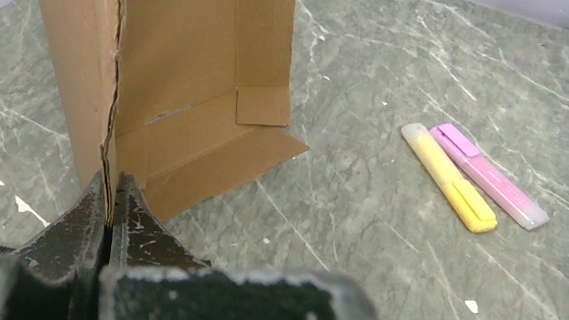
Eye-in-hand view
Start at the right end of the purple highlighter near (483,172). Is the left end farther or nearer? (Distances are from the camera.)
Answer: Farther.
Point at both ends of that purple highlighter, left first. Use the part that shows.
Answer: (435,125) and (539,226)
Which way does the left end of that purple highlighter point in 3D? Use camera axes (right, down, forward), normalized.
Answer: [-0.51, -0.77, 0.39]
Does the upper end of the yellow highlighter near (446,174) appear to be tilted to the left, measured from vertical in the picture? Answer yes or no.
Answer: Yes.
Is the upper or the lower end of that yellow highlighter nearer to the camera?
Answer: The lower end.
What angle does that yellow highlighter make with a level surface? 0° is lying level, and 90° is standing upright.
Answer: 2 degrees.
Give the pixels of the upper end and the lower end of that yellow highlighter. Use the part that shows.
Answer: (408,124) and (487,230)
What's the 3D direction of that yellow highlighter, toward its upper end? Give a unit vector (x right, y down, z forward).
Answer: [-0.33, -0.77, 0.54]
